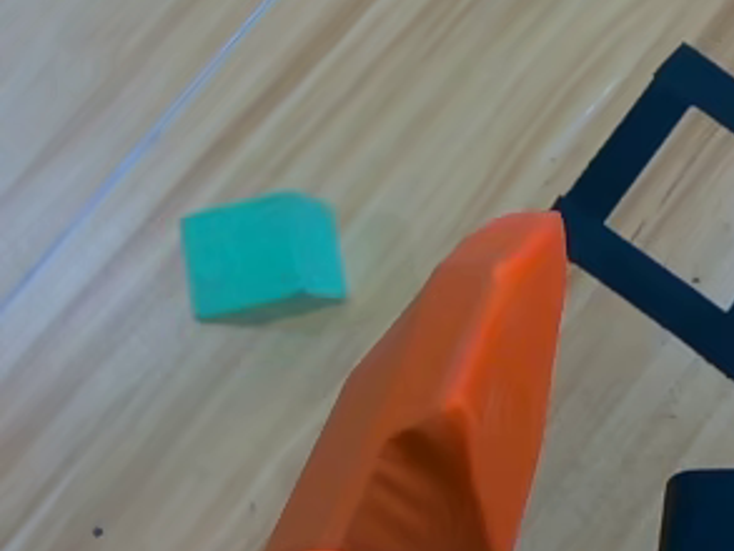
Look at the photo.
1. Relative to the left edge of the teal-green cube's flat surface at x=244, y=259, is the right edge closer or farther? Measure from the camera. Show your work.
Normal (right, down, forward): [-0.37, -0.11, -0.92]
Result: closer
